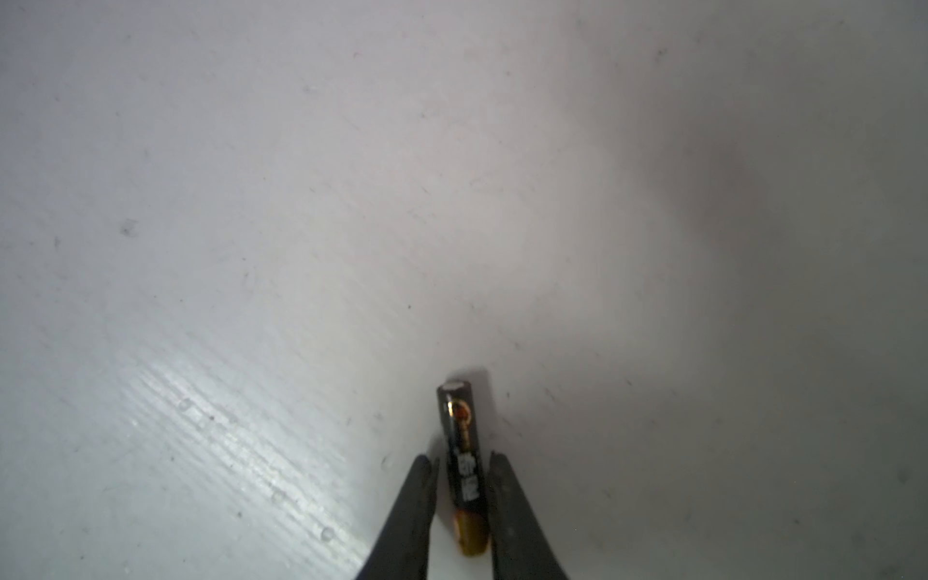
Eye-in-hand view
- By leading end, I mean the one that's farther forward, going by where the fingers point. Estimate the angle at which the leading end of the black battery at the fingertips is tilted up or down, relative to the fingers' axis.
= Up by 64 degrees.
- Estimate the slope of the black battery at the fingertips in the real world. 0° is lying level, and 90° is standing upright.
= 1 degree.
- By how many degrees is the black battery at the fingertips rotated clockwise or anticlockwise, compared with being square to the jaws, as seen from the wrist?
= Anticlockwise by 9 degrees.
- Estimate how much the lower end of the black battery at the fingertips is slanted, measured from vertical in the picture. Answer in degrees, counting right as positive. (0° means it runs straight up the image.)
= 7
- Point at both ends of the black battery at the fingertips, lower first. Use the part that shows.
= [476, 555] and [453, 380]
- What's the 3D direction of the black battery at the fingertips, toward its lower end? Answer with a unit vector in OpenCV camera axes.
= x=0.14, y=0.99, z=0.03
